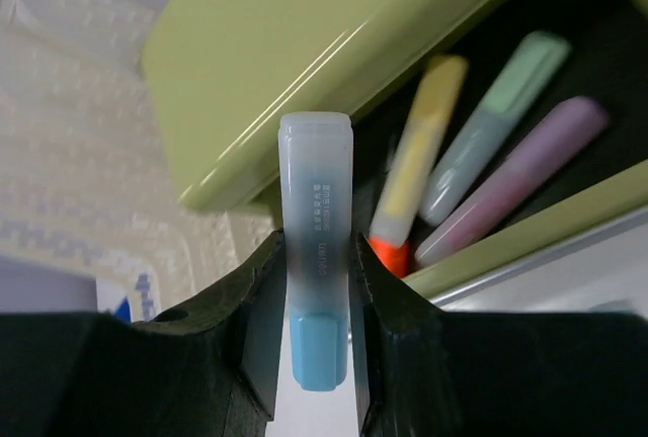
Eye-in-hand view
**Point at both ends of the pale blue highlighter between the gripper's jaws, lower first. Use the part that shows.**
[318, 391] and [316, 112]

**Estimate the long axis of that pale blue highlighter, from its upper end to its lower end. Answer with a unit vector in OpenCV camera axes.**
[0.00, 0.91, 0.42]

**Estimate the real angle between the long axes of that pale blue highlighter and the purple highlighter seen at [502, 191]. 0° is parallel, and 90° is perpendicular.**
38°

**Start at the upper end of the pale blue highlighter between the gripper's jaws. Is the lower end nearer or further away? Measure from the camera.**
Further away

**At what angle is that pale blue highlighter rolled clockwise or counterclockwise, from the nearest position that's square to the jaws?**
Clockwise by 1°

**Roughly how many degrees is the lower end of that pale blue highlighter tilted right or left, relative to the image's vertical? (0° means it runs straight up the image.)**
0°

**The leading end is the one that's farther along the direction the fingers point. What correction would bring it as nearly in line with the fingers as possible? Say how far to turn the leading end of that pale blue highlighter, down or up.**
Turn it down by 61°

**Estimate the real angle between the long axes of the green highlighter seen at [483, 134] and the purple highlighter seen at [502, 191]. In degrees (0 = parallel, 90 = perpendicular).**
10°

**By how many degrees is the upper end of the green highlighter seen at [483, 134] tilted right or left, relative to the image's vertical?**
Right by 36°

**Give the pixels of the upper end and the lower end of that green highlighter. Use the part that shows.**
[555, 34] and [422, 219]

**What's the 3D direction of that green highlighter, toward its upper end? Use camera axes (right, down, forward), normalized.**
[0.46, -0.77, -0.45]

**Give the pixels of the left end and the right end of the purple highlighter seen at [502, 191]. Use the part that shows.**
[420, 265] and [597, 103]

